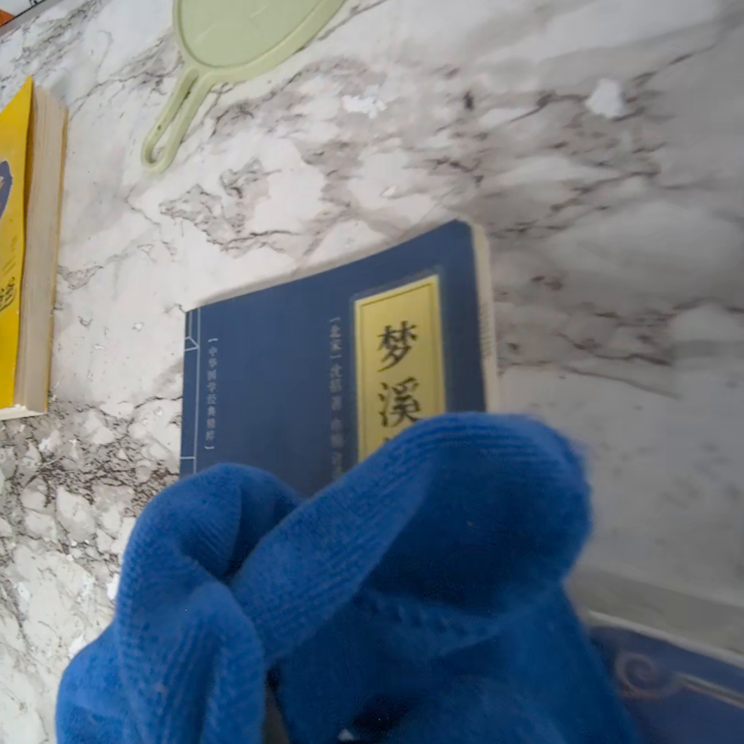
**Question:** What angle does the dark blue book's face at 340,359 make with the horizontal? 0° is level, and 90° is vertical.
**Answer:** 4°

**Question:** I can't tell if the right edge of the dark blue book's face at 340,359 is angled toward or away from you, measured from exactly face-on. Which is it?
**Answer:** Toward

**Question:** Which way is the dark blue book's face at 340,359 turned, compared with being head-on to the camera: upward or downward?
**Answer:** Up

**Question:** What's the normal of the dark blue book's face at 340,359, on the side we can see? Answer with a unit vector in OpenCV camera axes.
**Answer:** [-0.34, -0.26, -0.90]

